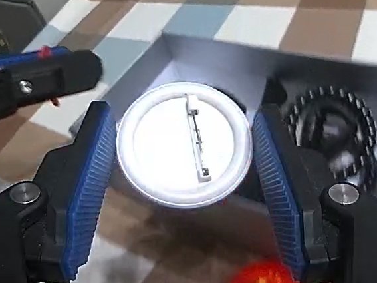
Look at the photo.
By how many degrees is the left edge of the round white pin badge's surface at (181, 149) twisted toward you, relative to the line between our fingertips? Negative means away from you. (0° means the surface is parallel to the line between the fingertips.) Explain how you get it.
Normal (right, down, forward): x=0.00, y=-0.40, z=-0.92
Line between the fingertips: x=1.00, y=0.00, z=0.01
Result: 0
